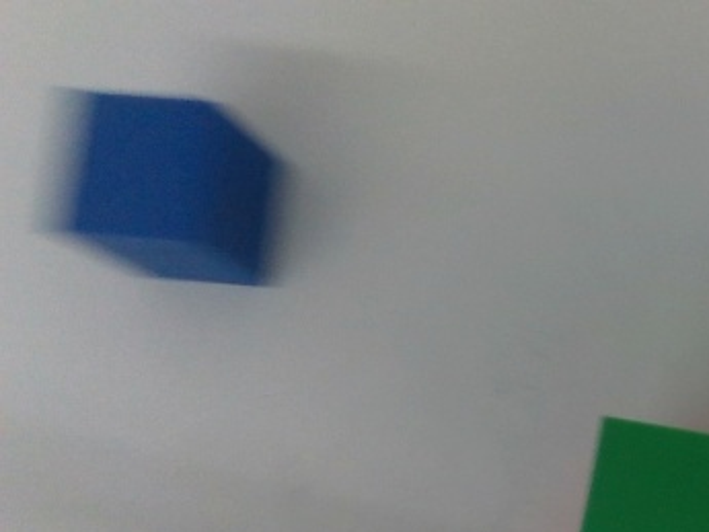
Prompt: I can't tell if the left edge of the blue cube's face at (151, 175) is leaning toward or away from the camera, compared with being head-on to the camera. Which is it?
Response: away from the camera

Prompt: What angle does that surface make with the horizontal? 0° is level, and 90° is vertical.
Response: 8 degrees

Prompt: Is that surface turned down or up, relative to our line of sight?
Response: up

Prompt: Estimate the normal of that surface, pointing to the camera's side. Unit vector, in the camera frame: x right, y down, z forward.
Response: (-0.23, -0.24, -0.94)

